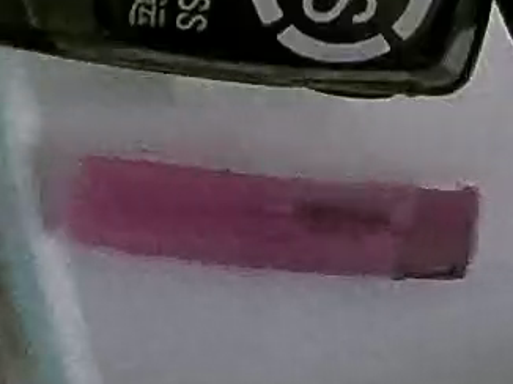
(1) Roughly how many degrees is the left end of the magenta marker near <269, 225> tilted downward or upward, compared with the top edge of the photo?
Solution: Up by 6 degrees.
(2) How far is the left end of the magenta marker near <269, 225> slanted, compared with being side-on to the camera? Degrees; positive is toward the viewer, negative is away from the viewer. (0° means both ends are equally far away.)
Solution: 2
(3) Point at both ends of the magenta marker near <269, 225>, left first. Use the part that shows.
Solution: <65, 195> and <475, 237>
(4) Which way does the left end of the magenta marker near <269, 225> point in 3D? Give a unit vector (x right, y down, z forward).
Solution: [-0.99, -0.13, -0.02]
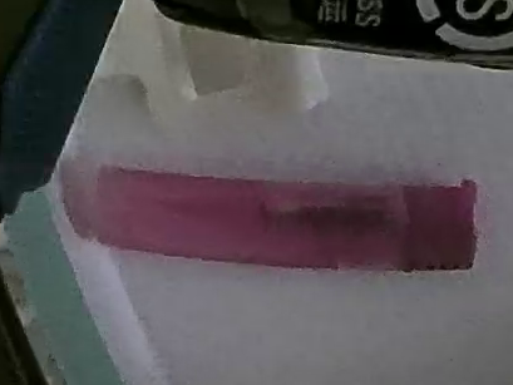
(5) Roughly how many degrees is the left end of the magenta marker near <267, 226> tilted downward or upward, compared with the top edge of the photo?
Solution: Up by 5 degrees.
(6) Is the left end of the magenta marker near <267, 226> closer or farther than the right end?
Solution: Farther.
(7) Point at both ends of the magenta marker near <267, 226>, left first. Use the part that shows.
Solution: <60, 195> and <477, 231>
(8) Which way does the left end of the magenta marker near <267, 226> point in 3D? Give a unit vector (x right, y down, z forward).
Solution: [-0.97, -0.07, 0.24]
